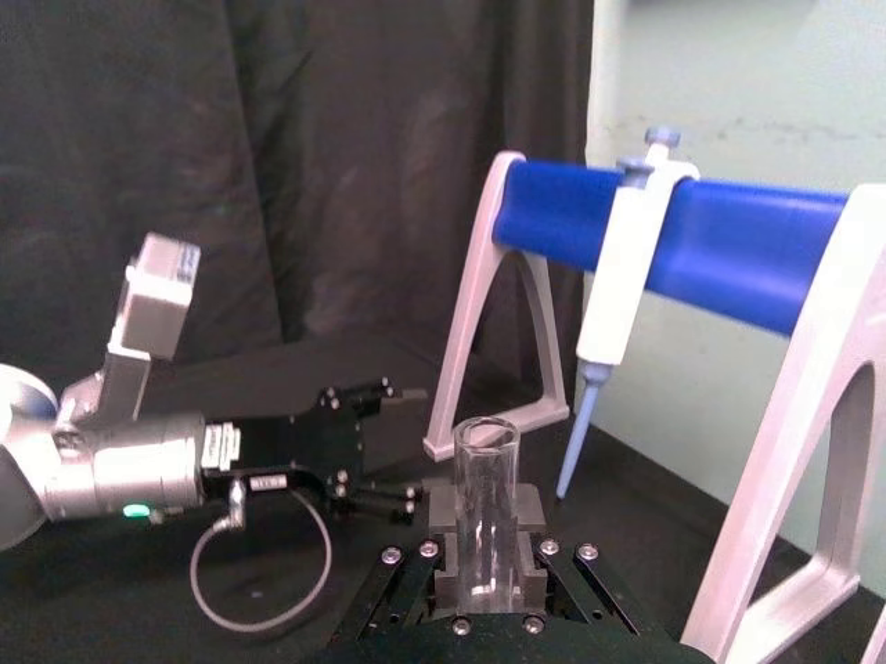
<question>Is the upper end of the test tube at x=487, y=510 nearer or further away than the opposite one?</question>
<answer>Nearer</answer>
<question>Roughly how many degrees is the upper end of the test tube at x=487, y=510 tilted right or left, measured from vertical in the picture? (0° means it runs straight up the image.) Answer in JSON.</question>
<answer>{"direction": "right", "degrees": 1}</answer>
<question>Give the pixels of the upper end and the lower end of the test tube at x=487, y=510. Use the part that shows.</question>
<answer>x=489, y=417 and x=486, y=614</answer>
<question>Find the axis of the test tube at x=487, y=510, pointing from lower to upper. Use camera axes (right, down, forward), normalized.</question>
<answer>x=0.00, y=-0.98, z=-0.18</answer>
